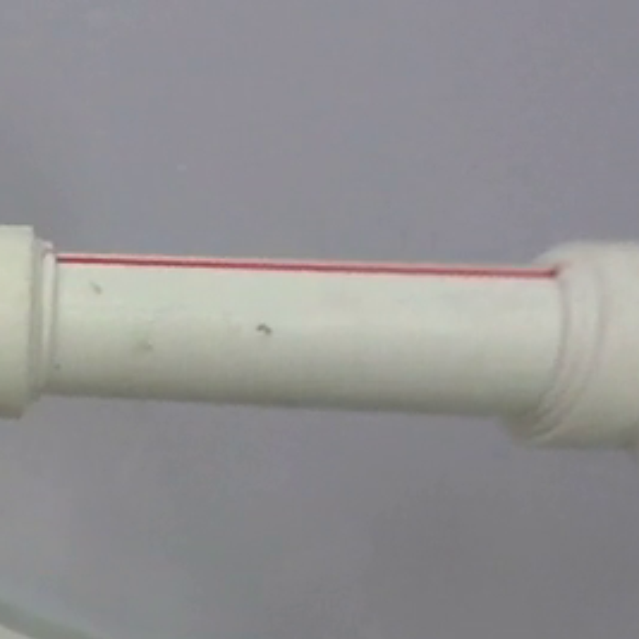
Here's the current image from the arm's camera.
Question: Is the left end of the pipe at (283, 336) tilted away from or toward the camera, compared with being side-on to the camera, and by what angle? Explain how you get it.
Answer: Ends: left (49, 323); right (560, 352)
Axis, right to left (right, down, forward): (-0.95, -0.11, -0.29)
Result: toward the camera by 16°

